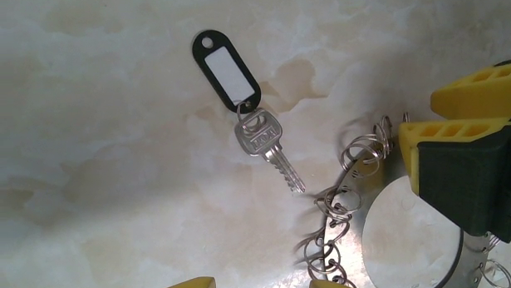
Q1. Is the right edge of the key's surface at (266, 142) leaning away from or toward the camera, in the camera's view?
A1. away from the camera

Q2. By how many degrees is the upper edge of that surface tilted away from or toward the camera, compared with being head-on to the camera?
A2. 3° away from the camera

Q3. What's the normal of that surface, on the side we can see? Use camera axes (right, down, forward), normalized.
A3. (0.30, -0.05, -0.95)

